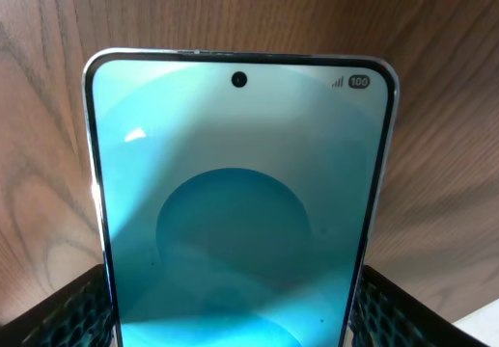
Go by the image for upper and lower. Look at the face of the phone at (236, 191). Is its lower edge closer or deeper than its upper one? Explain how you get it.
Normal (right, down, forward): [0.02, 0.37, -0.93]
Result: deeper
